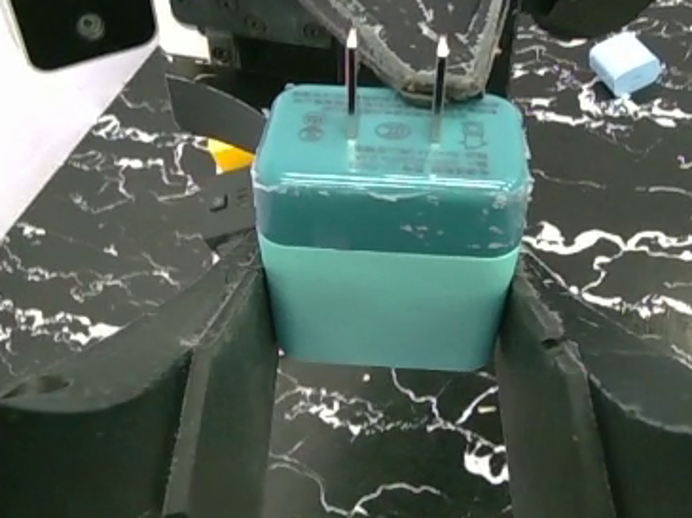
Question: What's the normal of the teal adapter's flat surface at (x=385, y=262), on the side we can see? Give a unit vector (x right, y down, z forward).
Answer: [-0.12, 0.72, -0.68]

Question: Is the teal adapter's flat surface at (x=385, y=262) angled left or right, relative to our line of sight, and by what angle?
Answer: 7° left.

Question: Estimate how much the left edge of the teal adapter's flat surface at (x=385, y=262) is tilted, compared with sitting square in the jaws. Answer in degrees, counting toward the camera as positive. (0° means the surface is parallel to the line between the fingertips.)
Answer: -3

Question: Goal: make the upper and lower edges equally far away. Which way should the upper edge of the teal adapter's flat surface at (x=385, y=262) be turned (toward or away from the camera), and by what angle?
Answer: Turn it 47° away from the camera.

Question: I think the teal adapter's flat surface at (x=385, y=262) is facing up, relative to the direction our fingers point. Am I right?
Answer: Yes.

